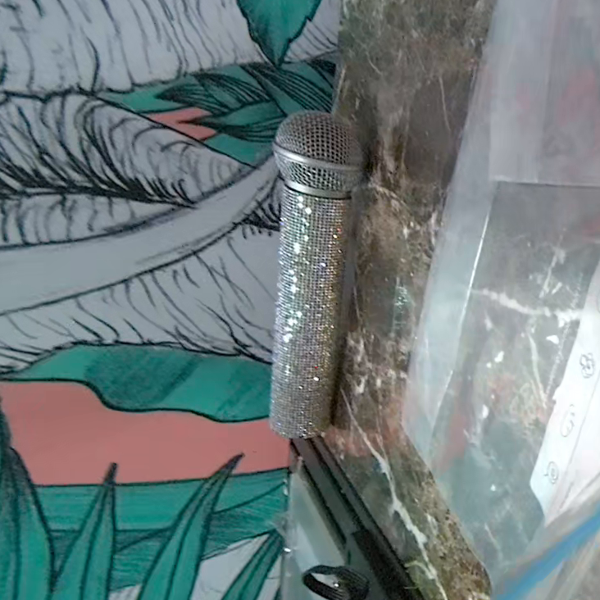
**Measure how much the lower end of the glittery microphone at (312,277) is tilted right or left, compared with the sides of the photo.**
Left by 3 deg

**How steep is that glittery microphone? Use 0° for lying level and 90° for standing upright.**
3 deg

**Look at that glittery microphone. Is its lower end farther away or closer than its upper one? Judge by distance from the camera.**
Farther away

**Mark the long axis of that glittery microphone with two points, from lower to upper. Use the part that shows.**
(302,440) and (322,112)

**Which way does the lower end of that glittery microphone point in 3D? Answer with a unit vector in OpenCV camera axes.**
(-0.06, 0.91, 0.42)

